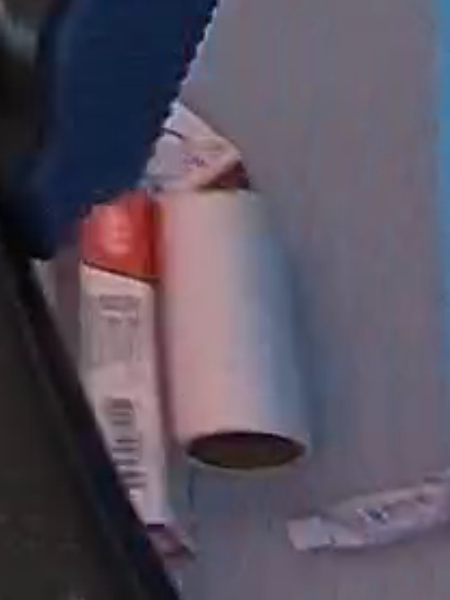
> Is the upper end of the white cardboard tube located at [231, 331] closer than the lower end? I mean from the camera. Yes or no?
No
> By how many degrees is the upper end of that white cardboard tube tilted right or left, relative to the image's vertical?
Left by 6 deg
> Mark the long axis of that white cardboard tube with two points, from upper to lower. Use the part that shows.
[218, 189] and [249, 471]
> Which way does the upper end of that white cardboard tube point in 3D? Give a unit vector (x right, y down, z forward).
x=-0.03, y=-0.89, z=0.45
